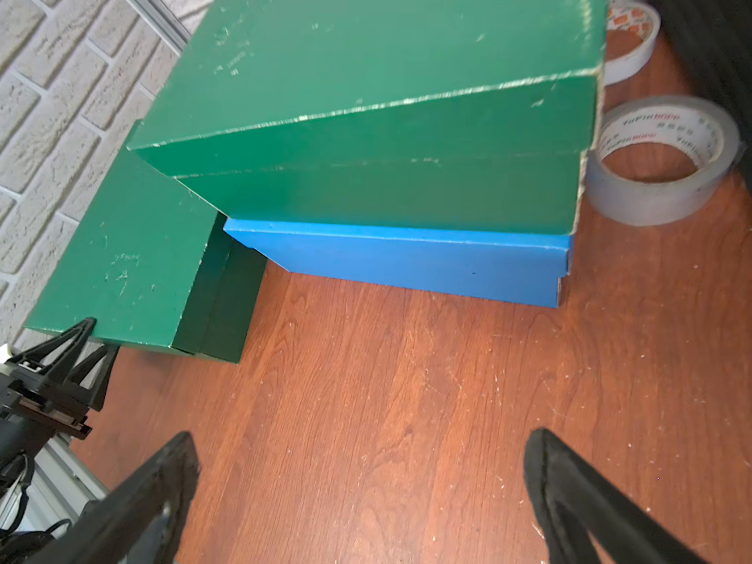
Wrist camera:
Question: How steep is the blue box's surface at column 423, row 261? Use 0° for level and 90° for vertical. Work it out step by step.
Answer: Normal (right, down, forward): (-0.26, 0.93, -0.27)
Up: (-0.42, -0.37, -0.83)
Result: 90°

